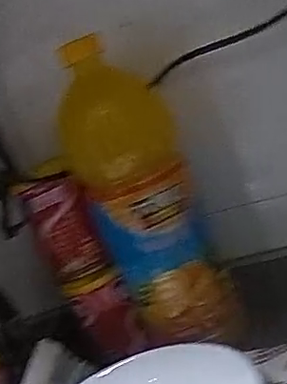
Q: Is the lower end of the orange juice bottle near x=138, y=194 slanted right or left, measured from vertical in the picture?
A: right
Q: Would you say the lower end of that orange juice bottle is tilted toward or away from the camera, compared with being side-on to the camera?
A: away from the camera
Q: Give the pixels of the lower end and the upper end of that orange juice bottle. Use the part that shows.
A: x=202, y=353 and x=79, y=37
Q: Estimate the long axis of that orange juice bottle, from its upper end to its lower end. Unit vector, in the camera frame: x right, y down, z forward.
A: (0.36, 0.92, 0.15)
